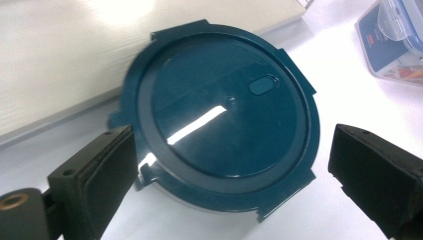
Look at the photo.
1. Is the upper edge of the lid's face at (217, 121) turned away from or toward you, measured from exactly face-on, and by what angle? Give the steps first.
Normal (right, down, forward): x=0.23, y=-0.39, z=-0.89
Result: 23° away
